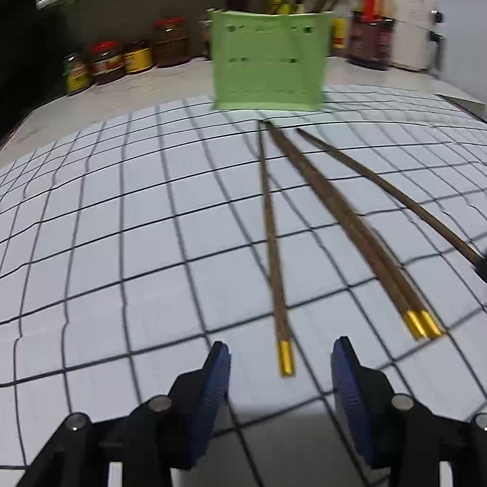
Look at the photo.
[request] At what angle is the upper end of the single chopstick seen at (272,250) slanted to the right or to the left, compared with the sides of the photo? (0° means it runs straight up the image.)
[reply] 7° to the left
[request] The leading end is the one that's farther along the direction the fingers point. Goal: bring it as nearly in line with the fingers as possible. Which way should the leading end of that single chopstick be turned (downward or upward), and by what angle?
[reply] turn it 37° downward
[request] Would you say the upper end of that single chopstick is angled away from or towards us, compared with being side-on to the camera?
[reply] away from us
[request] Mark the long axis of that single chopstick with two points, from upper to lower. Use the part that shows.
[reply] (258,123) and (288,377)
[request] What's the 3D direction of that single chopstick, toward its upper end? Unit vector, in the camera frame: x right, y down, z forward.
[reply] x=-0.02, y=-0.72, z=0.70
